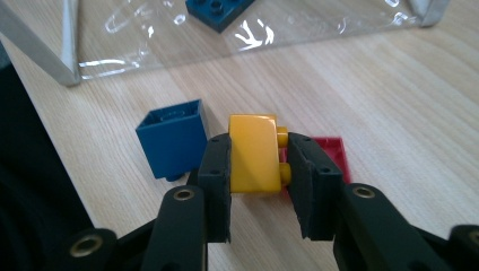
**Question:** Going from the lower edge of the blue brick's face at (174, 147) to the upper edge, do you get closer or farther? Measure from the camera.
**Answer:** Closer.

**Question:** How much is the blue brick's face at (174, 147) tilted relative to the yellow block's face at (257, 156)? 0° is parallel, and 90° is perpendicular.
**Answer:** 43°.

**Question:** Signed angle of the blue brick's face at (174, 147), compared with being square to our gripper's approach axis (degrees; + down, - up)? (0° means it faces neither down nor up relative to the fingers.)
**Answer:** 5

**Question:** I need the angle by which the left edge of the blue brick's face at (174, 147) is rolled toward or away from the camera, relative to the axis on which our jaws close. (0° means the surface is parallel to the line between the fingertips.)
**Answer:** 7° toward the camera.

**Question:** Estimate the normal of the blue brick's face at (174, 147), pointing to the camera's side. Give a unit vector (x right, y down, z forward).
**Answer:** [0.13, 0.38, -0.92]

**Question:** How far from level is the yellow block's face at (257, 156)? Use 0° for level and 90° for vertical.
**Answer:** 2°.

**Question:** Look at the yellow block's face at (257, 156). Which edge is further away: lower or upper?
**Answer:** The upper edge.

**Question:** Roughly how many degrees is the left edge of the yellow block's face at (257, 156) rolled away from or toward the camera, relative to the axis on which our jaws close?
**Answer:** 1° away from the camera.

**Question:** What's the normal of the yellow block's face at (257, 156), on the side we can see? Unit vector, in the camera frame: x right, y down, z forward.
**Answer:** [-0.01, -0.34, -0.94]

